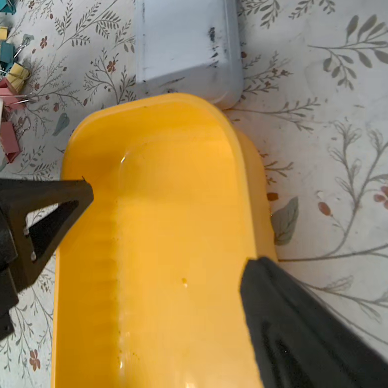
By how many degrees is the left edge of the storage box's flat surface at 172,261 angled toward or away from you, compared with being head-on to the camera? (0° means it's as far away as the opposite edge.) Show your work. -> Normal (right, down, forward): [-0.46, 0.00, -0.89]
Result: away by 31°
